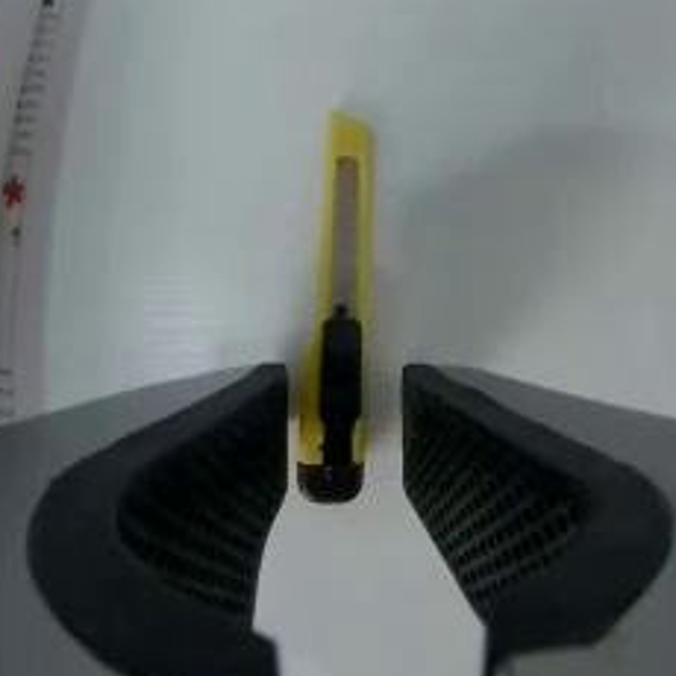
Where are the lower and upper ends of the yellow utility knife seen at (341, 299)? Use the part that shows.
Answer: (325, 501) and (354, 114)
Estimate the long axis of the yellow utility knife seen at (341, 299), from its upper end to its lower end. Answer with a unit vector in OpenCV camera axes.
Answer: [-0.08, 1.00, -0.01]
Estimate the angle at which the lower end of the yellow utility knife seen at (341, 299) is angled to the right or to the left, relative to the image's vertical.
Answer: 4° left.
